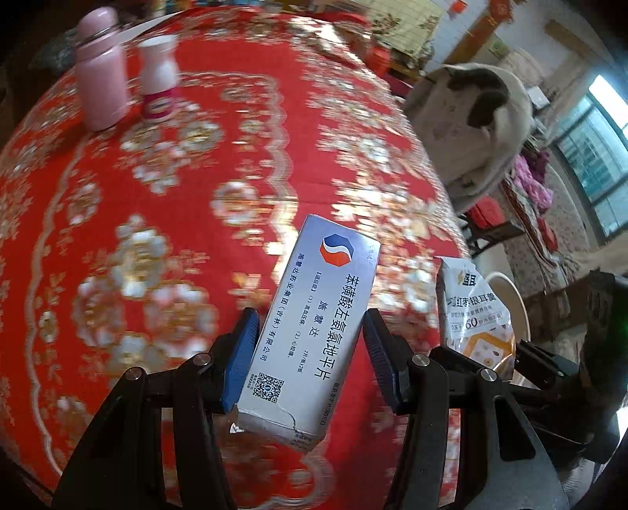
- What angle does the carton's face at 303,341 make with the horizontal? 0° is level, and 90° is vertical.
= 11°.
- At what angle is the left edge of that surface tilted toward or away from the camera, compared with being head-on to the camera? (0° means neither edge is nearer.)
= 6° toward the camera.
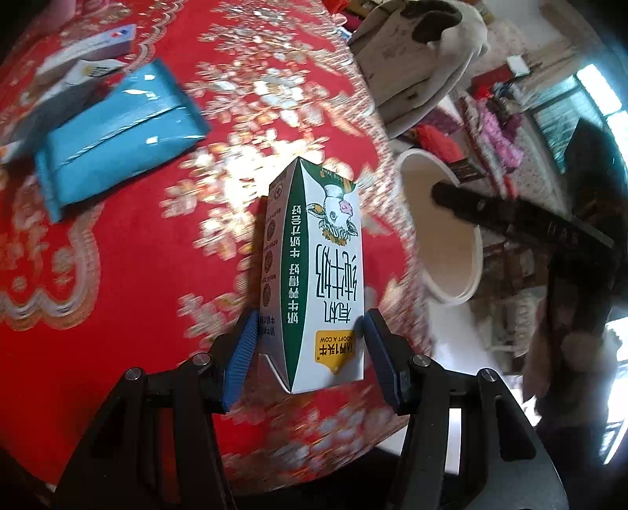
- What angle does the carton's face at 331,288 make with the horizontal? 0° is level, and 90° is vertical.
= 4°.
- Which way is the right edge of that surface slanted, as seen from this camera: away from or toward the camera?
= Away from the camera.
